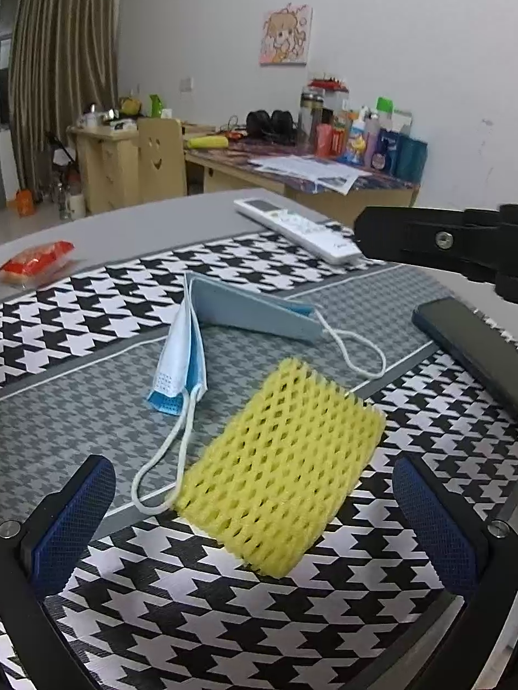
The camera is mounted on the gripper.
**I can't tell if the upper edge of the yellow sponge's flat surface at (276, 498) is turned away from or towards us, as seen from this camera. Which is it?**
away from us

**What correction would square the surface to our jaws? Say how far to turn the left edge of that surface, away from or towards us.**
turn it 4 degrees away from us

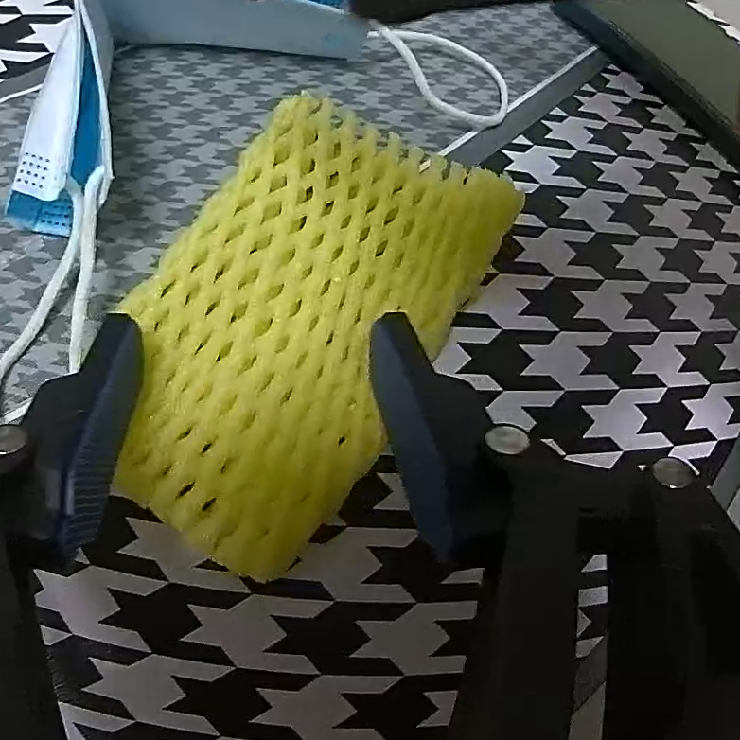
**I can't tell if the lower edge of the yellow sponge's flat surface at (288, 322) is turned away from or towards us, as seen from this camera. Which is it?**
towards us

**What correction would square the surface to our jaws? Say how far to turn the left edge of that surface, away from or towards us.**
turn it 1 degree away from us

